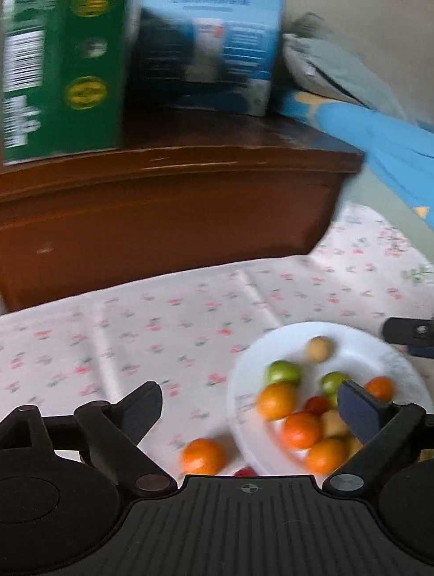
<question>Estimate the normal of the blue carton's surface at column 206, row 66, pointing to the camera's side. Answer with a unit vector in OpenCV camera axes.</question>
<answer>(-0.08, 0.62, -0.78)</answer>
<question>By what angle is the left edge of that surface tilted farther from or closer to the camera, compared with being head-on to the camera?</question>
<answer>farther by 7°</answer>
